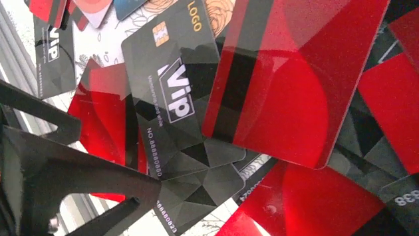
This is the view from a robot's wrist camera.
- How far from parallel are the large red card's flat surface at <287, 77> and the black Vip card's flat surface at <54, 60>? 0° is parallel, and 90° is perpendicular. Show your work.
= Normal (right, down, forward): [-0.49, -0.07, -0.87]
Other normal: [-0.47, -0.06, -0.88]
Result: 1 degree.
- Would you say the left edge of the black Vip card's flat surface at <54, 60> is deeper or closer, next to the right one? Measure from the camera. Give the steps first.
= Normal (right, down, forward): [-0.47, -0.06, -0.88]
Result: Deeper.
